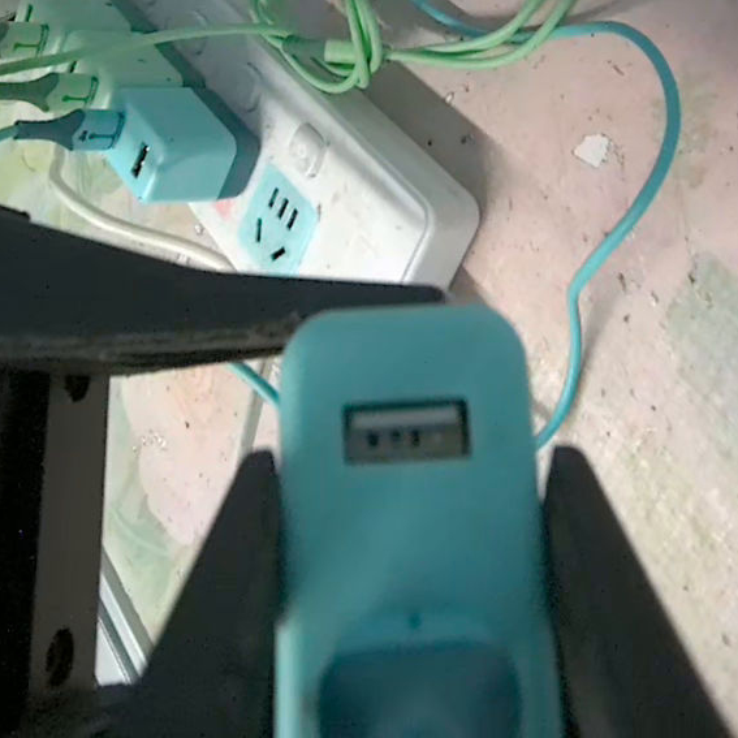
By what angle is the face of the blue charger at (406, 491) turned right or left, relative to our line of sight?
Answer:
0 deg
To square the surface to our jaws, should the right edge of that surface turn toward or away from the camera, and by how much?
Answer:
0 deg
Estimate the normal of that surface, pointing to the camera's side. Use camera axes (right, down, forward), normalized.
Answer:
(-0.03, -0.01, -1.00)
